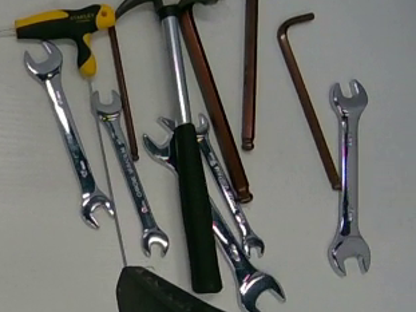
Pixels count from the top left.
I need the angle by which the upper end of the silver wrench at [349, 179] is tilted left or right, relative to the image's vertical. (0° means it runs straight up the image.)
0°
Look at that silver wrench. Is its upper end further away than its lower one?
Yes
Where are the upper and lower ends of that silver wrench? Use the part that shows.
[349, 81] and [348, 275]
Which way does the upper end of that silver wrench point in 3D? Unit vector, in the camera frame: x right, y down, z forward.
[0.02, -0.97, 0.26]
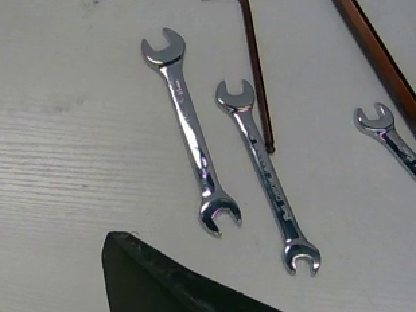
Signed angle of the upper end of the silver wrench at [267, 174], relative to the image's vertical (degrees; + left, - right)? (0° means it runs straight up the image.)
22
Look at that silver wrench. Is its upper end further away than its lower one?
Yes
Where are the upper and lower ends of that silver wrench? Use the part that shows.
[228, 78] and [307, 276]
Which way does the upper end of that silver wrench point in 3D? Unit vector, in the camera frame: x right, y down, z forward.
[-0.32, -0.92, 0.25]
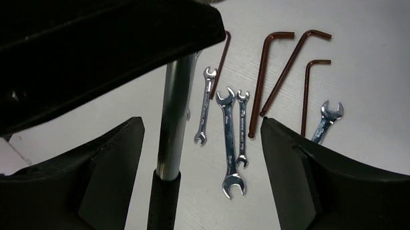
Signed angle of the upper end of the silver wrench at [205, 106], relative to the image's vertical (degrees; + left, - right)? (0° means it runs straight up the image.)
-8
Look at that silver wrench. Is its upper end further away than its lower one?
Yes
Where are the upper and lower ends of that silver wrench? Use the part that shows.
[211, 67] and [199, 145]
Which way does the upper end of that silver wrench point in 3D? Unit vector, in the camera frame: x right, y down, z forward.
[0.15, -0.98, 0.13]
